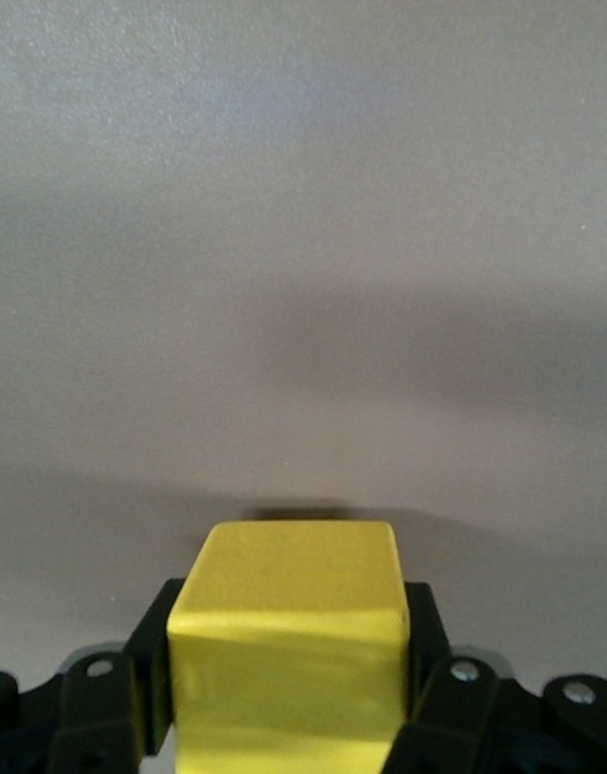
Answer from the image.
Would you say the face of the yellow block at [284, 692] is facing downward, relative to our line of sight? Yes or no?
yes
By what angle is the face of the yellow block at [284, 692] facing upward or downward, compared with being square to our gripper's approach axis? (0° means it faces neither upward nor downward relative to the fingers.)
6° down
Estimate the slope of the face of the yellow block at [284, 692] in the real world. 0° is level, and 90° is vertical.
6°
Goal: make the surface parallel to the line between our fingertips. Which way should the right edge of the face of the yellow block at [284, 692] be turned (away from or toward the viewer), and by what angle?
turn it 1° toward the viewer
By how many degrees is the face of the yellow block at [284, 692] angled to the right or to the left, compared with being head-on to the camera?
3° left
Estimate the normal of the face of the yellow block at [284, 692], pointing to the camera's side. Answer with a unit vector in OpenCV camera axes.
[-0.03, 0.21, -0.98]
